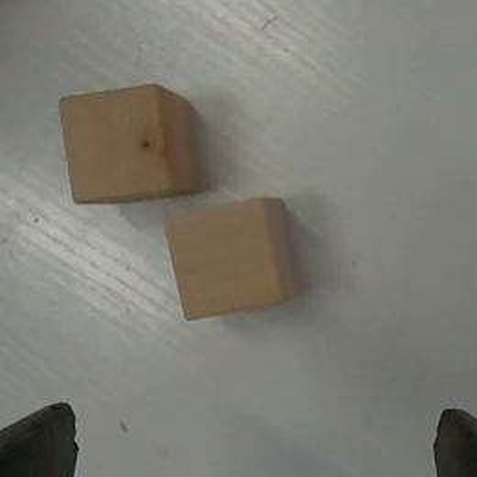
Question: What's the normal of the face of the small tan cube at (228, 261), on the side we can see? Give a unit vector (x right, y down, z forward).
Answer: (-0.21, 0.04, -0.98)

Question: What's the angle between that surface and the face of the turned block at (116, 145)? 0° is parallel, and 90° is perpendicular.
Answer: 1°

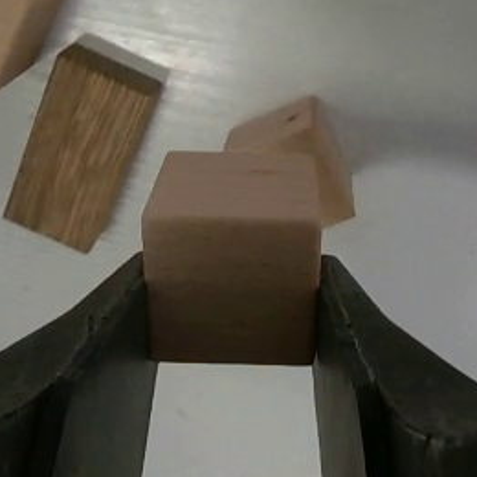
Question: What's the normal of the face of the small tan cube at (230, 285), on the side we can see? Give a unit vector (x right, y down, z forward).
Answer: (-0.05, 0.53, -0.84)

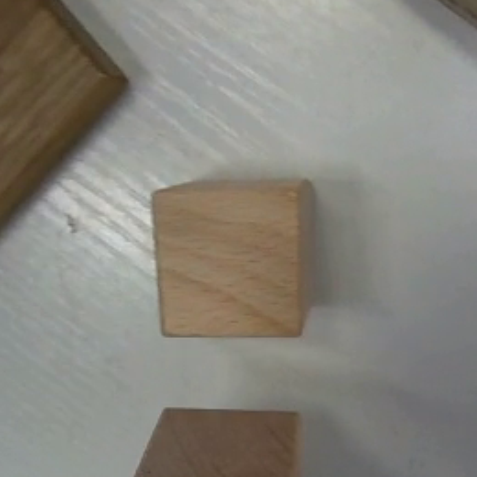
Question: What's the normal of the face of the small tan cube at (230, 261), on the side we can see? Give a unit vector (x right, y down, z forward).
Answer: (-0.17, 0.11, -0.98)

